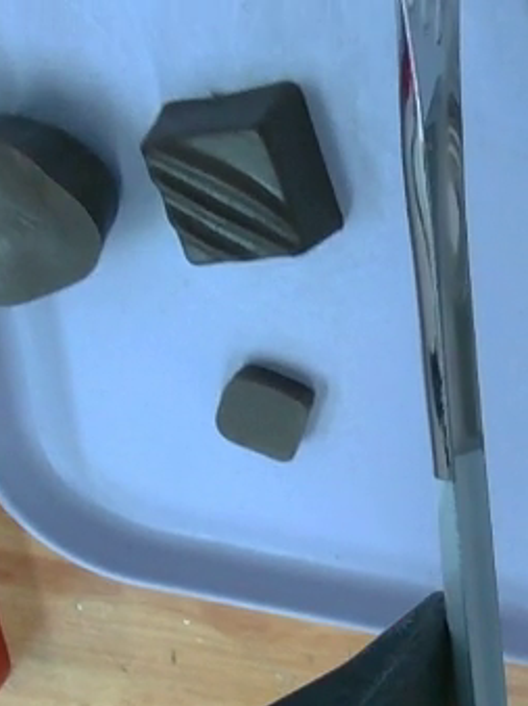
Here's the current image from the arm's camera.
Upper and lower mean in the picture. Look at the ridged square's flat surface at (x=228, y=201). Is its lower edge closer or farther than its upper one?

Farther.

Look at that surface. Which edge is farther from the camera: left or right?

Left.

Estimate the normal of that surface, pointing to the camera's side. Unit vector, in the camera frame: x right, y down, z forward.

[-0.28, 0.47, -0.84]

